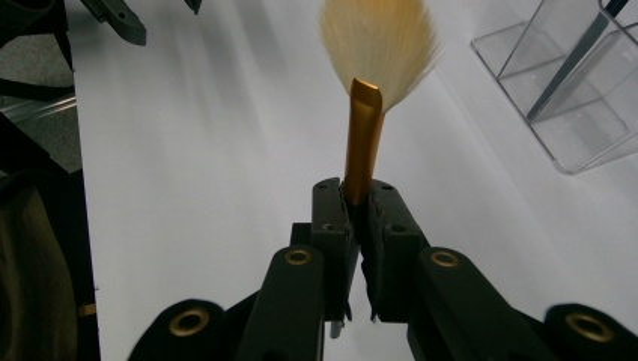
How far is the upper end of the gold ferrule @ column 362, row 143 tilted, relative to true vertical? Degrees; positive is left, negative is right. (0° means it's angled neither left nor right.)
-6
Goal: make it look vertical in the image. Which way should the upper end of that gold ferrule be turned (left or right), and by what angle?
Turn it left by 6°
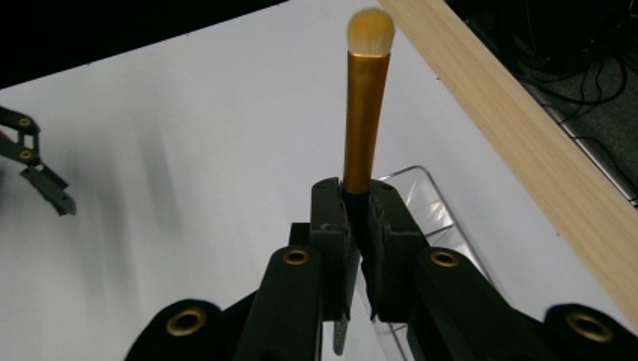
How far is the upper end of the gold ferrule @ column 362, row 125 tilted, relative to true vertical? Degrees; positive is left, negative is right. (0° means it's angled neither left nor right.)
2
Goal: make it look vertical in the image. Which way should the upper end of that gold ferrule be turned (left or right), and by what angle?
Turn it left by 6°
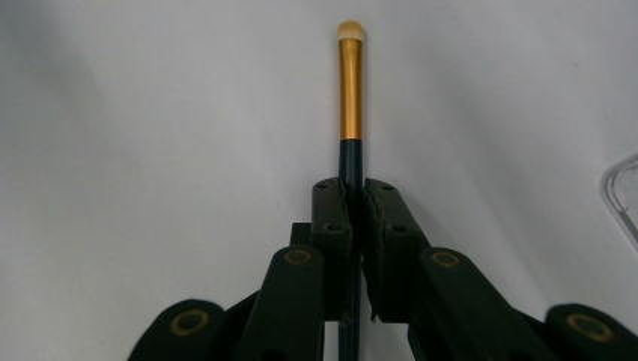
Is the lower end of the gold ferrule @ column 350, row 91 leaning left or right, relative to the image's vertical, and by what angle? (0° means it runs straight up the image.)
0°
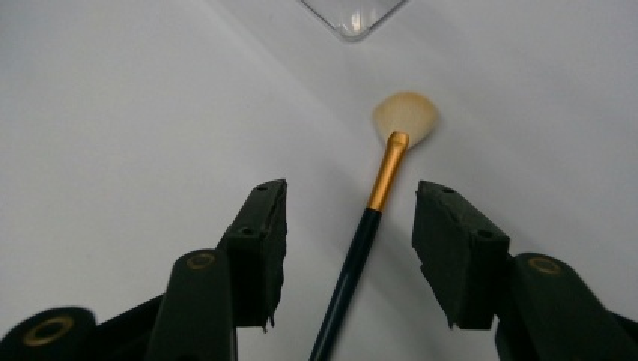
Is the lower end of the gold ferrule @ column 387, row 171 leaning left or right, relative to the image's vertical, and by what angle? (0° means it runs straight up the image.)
Left by 20°
